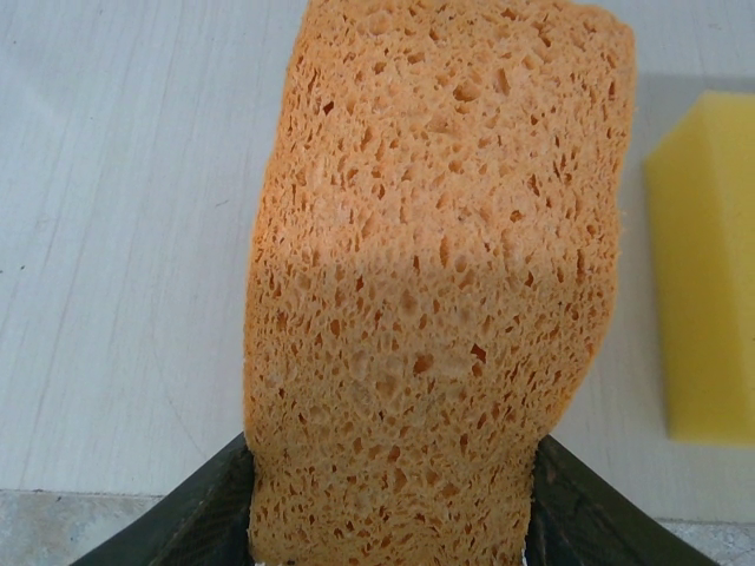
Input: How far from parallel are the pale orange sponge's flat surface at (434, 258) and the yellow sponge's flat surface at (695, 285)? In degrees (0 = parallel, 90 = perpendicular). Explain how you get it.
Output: Normal (right, down, forward): (-0.03, 0.00, -1.00)
Other normal: (-1.00, -0.07, 0.01)
Result: 89°.
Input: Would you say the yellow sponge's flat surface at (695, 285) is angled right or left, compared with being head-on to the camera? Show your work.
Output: Normal (right, down, forward): (-1.00, -0.07, 0.01)
Result: Left.
